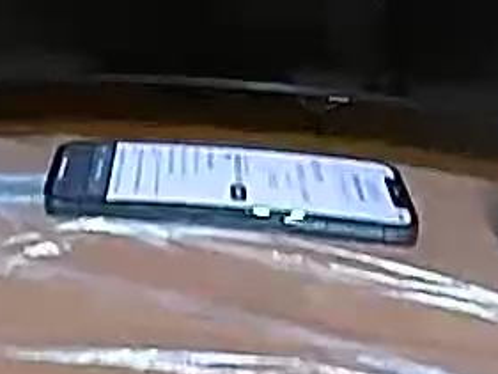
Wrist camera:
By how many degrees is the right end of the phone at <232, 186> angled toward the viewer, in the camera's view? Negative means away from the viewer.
1
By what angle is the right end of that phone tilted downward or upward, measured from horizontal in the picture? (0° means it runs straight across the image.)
Down by 5 degrees.
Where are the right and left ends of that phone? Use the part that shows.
<417, 209> and <45, 177>
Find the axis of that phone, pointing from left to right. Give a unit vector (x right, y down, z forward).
[1.00, 0.03, 0.00]
